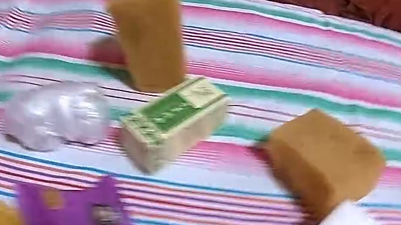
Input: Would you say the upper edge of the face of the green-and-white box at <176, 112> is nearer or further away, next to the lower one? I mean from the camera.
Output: further away
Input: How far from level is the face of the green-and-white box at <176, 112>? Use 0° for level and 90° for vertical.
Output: 1°
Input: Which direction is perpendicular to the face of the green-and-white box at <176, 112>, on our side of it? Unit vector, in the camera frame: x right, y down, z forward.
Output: [0.06, -0.68, -0.73]
